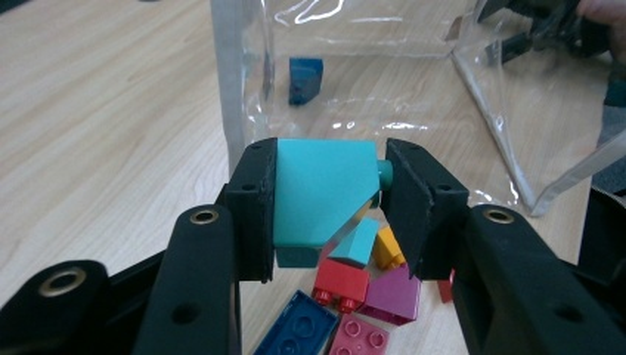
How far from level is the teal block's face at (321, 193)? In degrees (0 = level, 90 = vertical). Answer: 3°
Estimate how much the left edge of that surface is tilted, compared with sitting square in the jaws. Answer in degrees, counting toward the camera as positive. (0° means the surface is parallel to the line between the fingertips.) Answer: 0
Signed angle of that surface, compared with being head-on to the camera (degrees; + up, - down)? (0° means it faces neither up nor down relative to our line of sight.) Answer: 28
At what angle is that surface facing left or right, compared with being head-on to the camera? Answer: 2° right
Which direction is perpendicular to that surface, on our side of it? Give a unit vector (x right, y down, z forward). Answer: [0.01, -0.51, -0.86]
